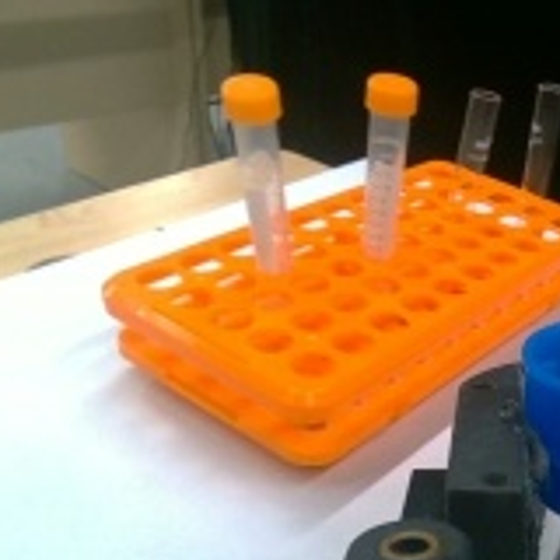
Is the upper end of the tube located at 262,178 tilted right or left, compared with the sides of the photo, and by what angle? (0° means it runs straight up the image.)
9° left
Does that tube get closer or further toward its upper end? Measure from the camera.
closer
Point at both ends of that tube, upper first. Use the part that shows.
246,74 and 277,274
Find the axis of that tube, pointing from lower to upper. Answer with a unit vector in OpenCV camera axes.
[-0.10, -0.78, -0.62]
